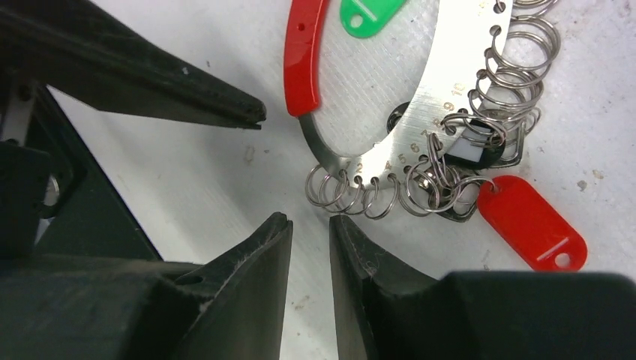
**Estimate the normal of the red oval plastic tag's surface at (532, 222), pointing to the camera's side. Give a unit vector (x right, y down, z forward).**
(-0.34, 0.13, -0.93)

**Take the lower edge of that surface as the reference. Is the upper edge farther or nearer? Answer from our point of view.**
Nearer.

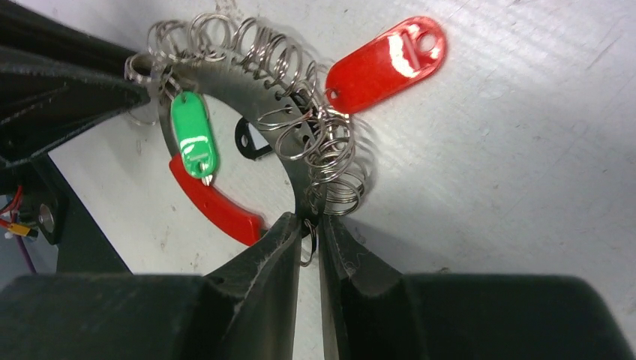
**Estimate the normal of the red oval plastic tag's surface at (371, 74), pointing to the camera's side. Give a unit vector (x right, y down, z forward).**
(-0.51, 0.17, -0.84)

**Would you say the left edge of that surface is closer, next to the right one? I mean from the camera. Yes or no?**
No.

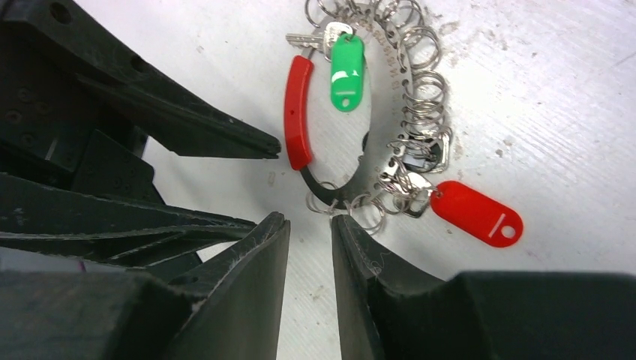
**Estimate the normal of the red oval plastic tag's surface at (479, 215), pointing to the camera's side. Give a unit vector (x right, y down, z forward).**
(-0.45, -0.02, -0.89)

